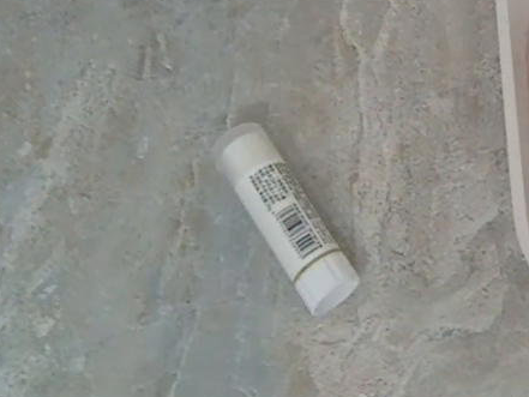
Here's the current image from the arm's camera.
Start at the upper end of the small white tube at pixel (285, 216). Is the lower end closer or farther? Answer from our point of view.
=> closer
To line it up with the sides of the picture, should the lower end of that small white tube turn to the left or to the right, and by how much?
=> turn it left by 33 deg
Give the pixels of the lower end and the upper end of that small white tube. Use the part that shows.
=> (340, 302) and (228, 130)
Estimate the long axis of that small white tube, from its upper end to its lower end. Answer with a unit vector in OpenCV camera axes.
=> (0.50, 0.76, -0.41)
